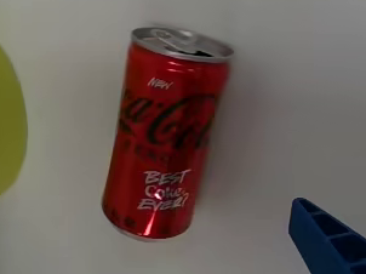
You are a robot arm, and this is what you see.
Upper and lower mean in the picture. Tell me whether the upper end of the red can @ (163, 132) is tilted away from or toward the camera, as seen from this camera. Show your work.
Ends: upper (183, 30); lower (142, 238)
Axis, lower to upper (right, down, forward): x=0.20, y=-0.90, z=-0.39
Result: Toward the camera
